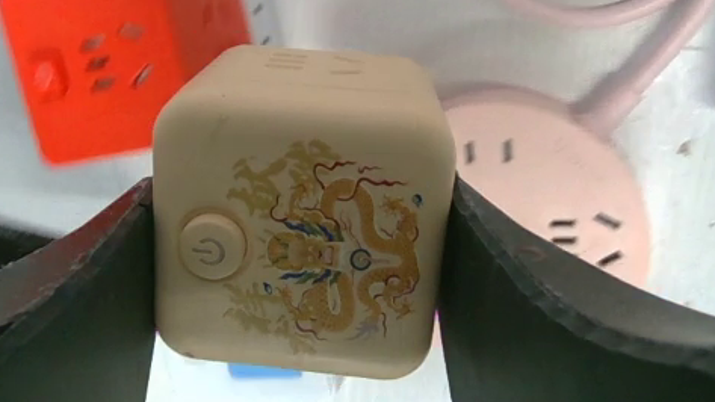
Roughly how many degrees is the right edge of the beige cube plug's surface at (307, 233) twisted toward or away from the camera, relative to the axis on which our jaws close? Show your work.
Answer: Normal (right, down, forward): x=-0.01, y=0.35, z=-0.94
Line between the fingertips: x=1.00, y=-0.01, z=0.06
Result: 4 degrees toward
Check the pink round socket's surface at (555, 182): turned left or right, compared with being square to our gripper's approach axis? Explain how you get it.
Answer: Normal (right, down, forward): x=-0.24, y=0.30, z=-0.92
Fingers: x=-0.04, y=-0.85, z=0.52
Result: left
